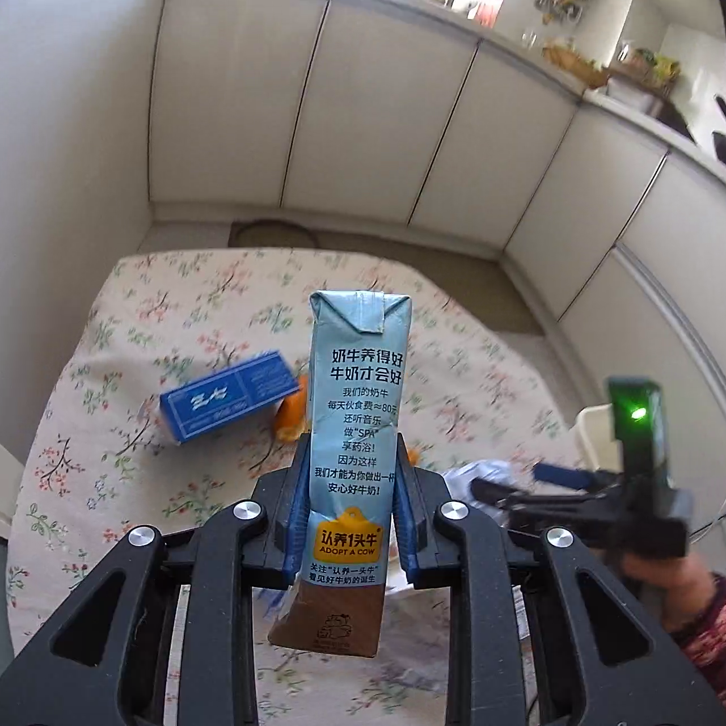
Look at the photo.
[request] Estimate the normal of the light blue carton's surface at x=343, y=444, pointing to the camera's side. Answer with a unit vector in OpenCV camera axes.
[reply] x=0.01, y=-0.19, z=-0.98
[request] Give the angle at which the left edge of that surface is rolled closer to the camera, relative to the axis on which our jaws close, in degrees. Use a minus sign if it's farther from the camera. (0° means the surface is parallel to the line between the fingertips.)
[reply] -2
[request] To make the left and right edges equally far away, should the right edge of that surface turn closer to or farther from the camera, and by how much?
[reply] turn it 3 degrees farther from the camera
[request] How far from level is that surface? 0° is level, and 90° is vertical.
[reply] 33 degrees
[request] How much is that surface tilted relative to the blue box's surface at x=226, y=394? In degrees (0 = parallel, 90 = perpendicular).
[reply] 29 degrees
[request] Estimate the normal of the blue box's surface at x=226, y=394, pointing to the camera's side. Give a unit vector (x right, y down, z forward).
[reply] x=0.46, y=-0.35, z=-0.82
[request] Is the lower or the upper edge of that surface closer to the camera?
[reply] the lower edge
